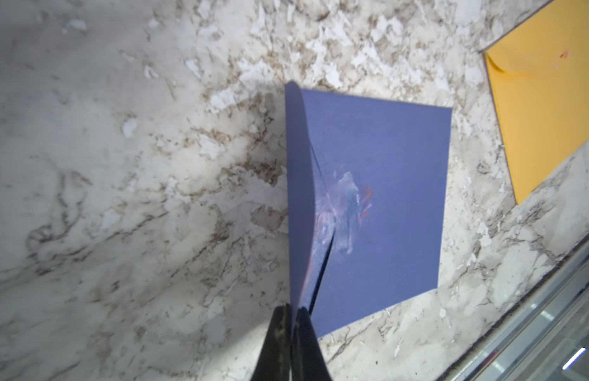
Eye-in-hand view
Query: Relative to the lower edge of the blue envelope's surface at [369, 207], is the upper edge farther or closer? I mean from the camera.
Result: closer
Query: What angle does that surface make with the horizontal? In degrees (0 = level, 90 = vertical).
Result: 4 deg
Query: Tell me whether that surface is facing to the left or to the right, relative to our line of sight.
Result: to the right
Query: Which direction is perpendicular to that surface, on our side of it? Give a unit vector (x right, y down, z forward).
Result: [0.40, 0.09, -0.91]
